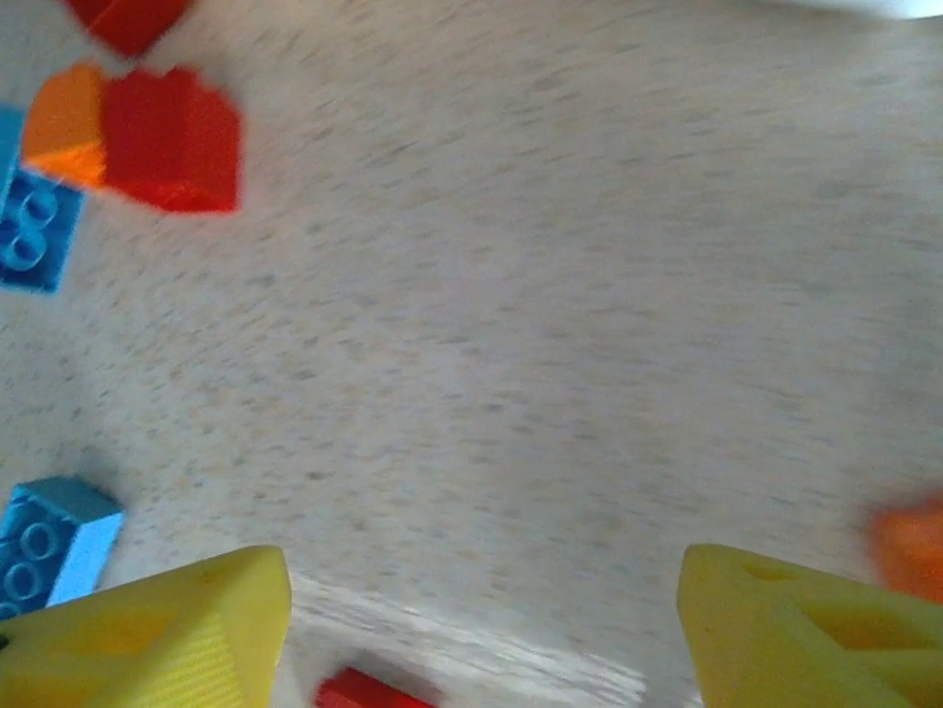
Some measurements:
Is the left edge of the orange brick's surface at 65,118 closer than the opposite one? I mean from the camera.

No.

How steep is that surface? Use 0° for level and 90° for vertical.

1°.

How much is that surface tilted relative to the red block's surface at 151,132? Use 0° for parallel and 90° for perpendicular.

1°.

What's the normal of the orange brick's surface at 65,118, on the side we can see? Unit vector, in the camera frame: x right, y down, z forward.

[-0.19, -0.04, -0.98]

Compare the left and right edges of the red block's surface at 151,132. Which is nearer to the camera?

The right edge.

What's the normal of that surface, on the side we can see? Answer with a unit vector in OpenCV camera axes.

[-0.18, -0.05, -0.98]

